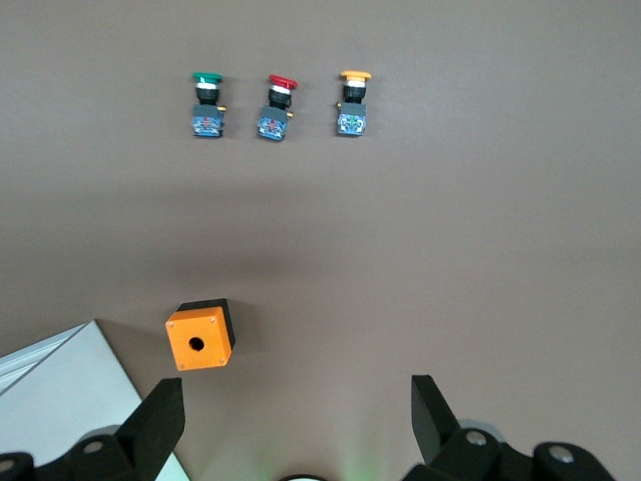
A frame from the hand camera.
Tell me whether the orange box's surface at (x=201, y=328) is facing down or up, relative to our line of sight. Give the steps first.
Normal (right, down, forward): [-0.01, 0.25, -0.97]
Result: Down.
